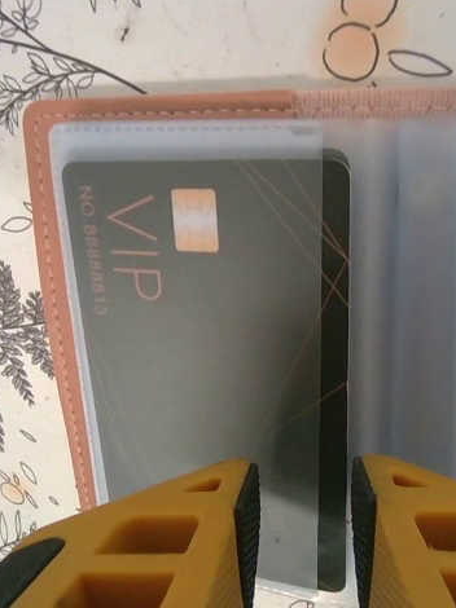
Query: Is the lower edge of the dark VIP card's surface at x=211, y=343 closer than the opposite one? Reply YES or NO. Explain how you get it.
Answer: Normal (right, down, forward): [-0.41, 0.29, -0.87]
Result: NO
